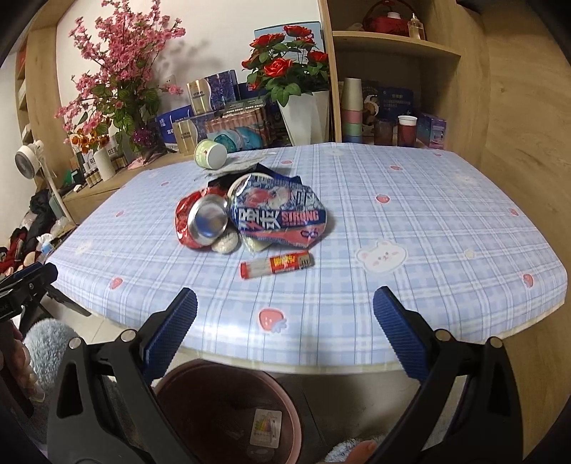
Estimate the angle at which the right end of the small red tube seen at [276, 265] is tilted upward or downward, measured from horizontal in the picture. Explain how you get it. Ends: right [313, 258]; left [238, 271]
Result: 10 deg upward
